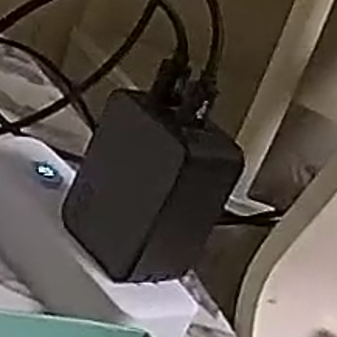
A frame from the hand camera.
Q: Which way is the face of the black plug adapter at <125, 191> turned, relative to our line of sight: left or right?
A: Left.
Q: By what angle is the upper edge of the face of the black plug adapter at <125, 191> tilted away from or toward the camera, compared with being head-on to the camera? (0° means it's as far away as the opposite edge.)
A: Toward by 2 degrees.
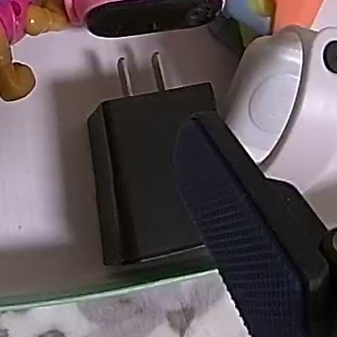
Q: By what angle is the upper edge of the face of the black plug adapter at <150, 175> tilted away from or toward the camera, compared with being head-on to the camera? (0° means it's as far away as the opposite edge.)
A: Away by 14 degrees.
